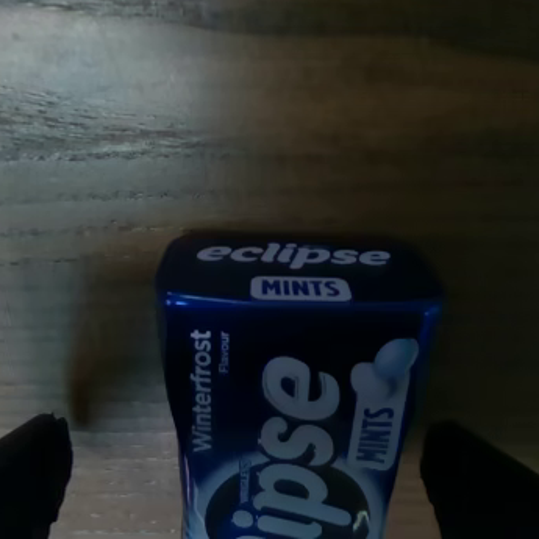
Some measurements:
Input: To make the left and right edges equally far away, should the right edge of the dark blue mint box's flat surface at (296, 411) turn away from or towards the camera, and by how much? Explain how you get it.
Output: Normal (right, down, forward): [0.03, 0.42, -0.91]
Result: turn it towards the camera by 5 degrees
